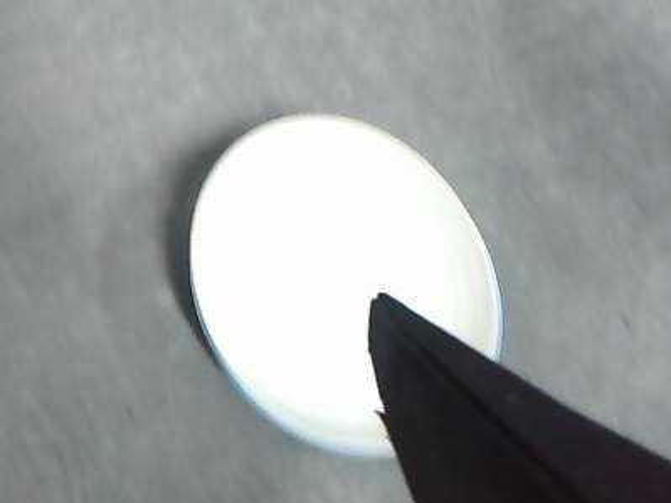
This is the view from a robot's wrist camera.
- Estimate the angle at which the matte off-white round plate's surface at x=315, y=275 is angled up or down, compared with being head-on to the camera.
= up by 17°
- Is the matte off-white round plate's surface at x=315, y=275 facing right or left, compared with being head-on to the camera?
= right
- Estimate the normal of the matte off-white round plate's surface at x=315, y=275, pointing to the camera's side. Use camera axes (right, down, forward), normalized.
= (0.43, -0.29, -0.86)
